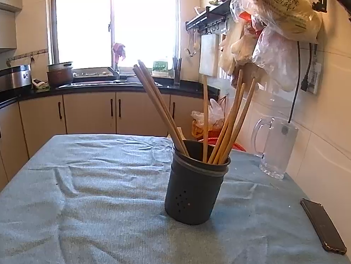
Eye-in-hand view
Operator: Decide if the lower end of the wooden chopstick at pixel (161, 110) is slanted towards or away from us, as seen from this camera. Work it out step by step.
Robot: Ends: lower (185, 158); upper (133, 66)
Axis, upper to lower (right, down, forward): [0.38, 0.80, 0.46]
Result: Away.
